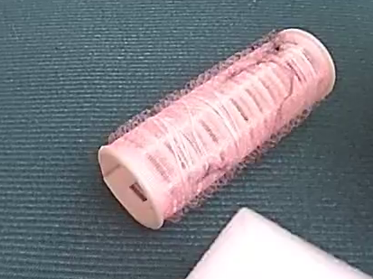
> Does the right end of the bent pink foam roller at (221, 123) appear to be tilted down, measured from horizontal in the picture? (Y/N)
N
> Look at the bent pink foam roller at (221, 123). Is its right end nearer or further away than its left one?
Further away.
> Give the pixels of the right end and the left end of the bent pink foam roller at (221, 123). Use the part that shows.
(324, 47) and (118, 201)
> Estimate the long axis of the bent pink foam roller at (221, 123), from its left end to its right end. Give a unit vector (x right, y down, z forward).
(0.74, -0.55, 0.40)
